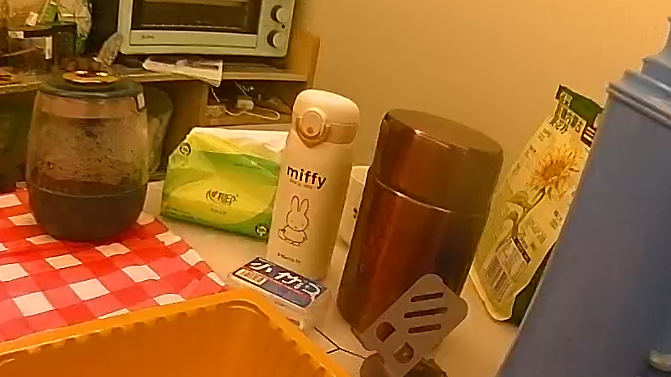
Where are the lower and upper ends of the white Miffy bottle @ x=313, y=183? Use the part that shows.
x=293, y=274 and x=331, y=92

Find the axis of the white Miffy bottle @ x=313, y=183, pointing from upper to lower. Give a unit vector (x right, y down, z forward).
(-0.23, 0.92, 0.33)

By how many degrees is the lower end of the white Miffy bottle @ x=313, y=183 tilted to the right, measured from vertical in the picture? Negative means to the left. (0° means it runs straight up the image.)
-12

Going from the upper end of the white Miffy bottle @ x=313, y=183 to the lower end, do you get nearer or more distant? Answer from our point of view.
More distant

